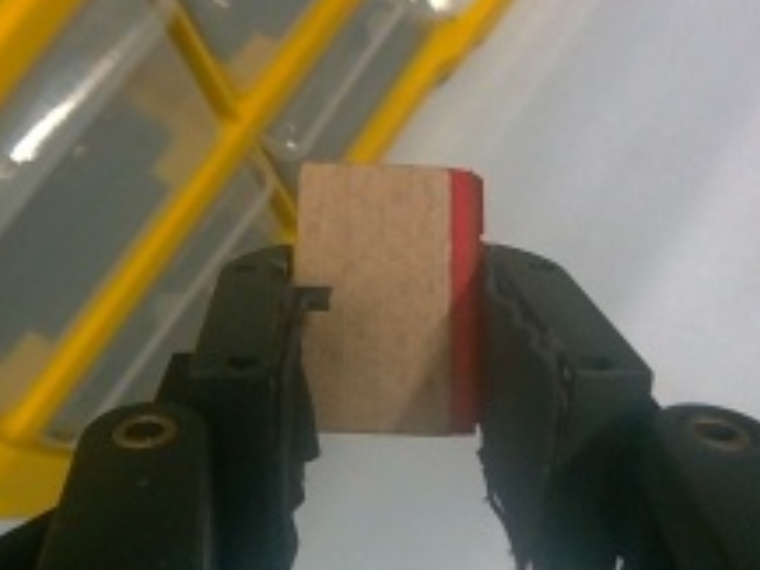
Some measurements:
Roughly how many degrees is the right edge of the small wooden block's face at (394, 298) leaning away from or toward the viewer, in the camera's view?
away from the viewer by 7 deg

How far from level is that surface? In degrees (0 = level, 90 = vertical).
22 deg

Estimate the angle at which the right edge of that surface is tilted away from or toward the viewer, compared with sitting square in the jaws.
away from the viewer by 1 deg

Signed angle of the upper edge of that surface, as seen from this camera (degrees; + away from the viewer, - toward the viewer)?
-3

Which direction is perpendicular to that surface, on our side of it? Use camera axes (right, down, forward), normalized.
x=0.11, y=0.04, z=-0.99

